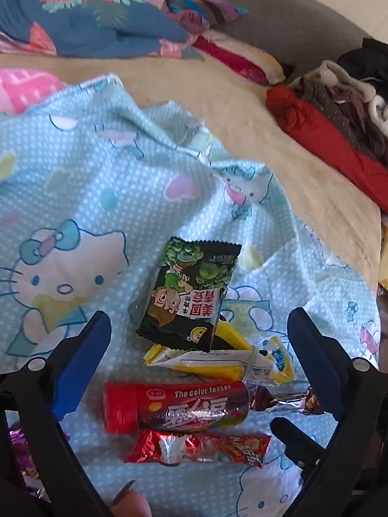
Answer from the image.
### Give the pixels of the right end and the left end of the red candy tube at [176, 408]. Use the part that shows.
[249, 403] and [102, 404]

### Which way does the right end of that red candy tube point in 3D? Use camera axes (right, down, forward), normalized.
(0.92, 0.19, 0.33)

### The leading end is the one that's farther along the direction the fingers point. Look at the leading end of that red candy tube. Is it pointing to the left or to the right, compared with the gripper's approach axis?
right

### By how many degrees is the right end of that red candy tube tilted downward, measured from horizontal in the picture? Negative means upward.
0

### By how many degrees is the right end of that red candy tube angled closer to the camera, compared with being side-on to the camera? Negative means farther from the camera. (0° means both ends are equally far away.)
-20

